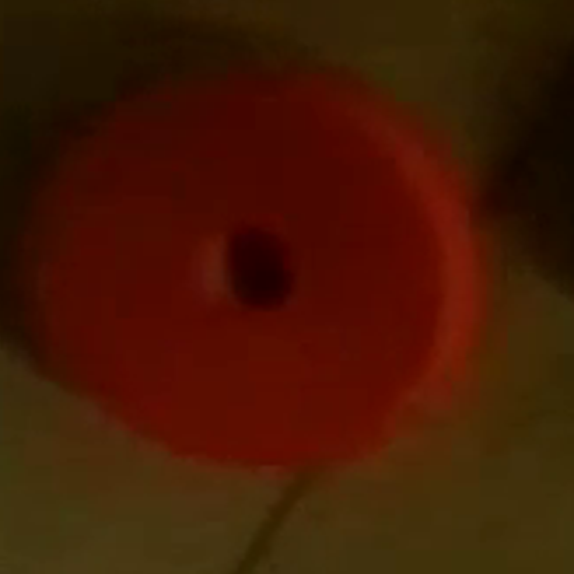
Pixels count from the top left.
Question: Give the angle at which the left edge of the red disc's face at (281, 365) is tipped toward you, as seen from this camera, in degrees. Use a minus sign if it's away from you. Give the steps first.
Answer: Normal (right, down, forward): x=-0.39, y=0.24, z=-0.89
Result: -24

